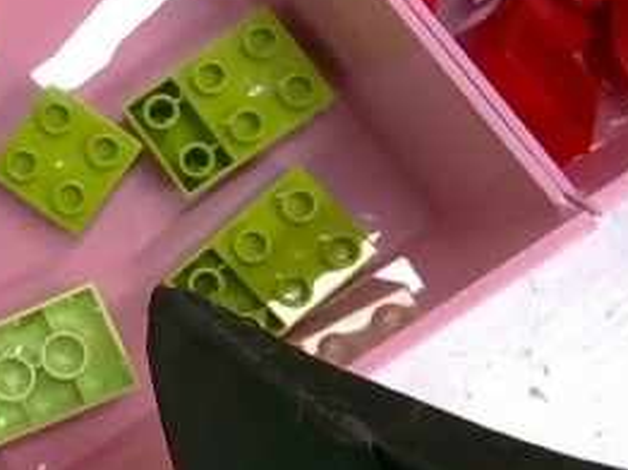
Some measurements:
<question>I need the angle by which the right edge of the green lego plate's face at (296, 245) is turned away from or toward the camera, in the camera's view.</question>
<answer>12 degrees away from the camera</answer>
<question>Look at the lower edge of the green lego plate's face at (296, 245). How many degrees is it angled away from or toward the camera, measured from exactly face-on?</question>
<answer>1 degree away from the camera</answer>
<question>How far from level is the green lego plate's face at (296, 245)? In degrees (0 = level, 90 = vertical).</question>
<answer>2 degrees</answer>
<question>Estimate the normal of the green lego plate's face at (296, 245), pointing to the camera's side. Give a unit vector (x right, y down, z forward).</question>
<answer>[0.23, 0.01, -0.97]</answer>
